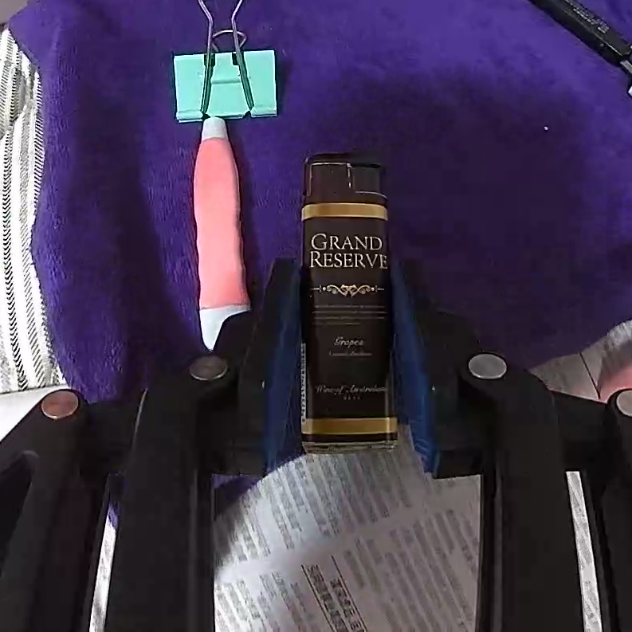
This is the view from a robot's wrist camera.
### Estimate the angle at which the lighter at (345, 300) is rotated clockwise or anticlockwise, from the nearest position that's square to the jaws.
1 degree anticlockwise.

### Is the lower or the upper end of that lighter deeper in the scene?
Upper.

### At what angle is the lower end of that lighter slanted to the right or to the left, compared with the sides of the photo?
1 degree right.

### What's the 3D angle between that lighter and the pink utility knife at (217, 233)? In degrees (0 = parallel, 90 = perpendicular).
10 degrees.

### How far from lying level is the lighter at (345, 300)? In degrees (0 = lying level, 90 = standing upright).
4 degrees.

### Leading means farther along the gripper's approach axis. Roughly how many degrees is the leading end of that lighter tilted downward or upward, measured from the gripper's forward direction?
46 degrees up.

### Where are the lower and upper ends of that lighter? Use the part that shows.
(348, 446) and (343, 154)

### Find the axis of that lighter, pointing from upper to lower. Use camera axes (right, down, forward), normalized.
[0.00, 0.99, -0.16]

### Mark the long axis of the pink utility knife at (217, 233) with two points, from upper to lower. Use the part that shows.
(213, 117) and (227, 348)

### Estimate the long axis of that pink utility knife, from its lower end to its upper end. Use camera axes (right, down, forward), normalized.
[-0.15, -0.96, 0.23]

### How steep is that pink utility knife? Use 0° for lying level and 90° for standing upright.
1 degree.

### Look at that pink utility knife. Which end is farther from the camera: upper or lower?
Upper.

